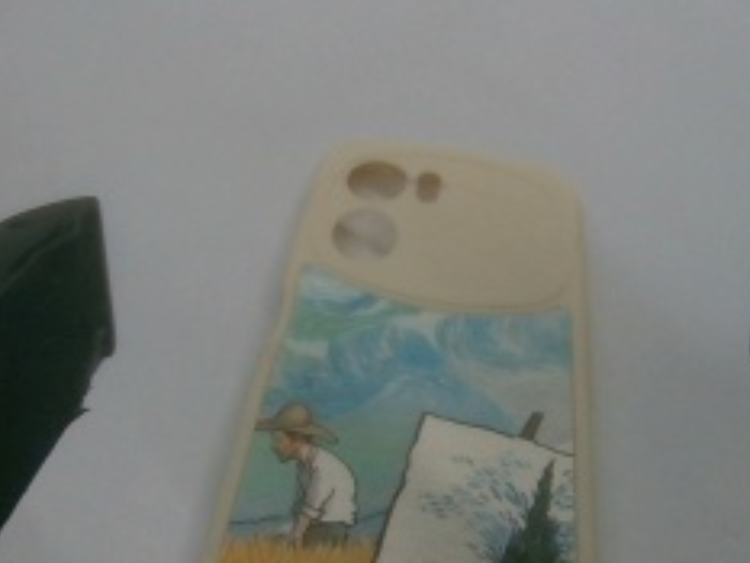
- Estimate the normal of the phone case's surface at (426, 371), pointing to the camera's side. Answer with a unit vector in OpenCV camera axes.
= x=0.06, y=-0.59, z=-0.80
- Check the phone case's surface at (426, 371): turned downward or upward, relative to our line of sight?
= upward
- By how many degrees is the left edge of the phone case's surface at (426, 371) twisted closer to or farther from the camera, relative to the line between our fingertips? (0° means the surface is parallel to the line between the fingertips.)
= 2 degrees closer to the camera
